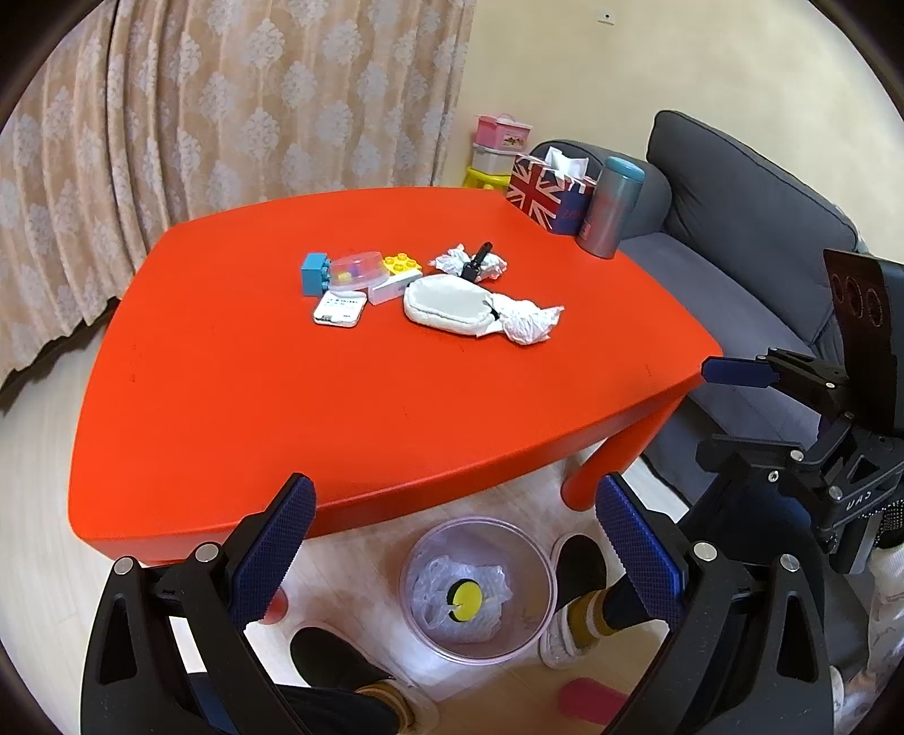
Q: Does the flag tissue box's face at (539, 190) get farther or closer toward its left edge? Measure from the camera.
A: Farther
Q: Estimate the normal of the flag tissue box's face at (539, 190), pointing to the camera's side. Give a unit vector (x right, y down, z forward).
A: (-0.92, 0.16, -0.34)
